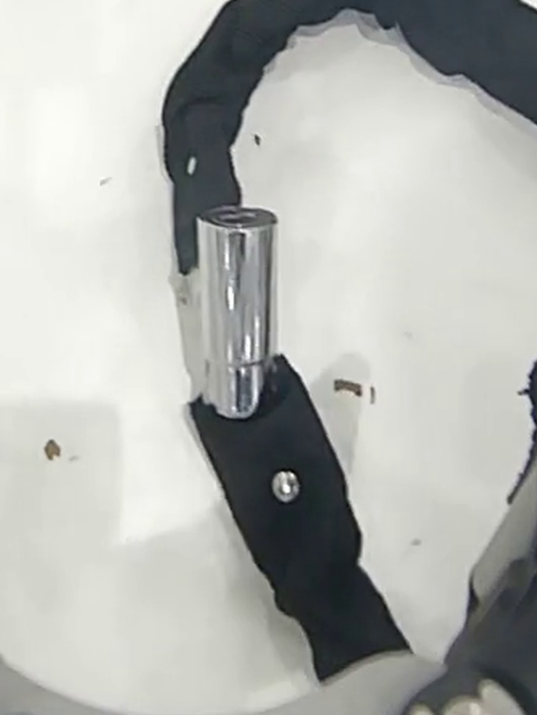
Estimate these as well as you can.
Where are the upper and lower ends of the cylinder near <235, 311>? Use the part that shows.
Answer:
<236, 206> and <234, 419>
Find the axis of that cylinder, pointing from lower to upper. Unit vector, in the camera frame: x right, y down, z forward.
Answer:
x=0.03, y=-0.90, z=-0.43
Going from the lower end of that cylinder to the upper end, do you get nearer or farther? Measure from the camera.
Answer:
Nearer
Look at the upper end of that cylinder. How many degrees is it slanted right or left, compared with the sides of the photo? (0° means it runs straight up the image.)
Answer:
0°
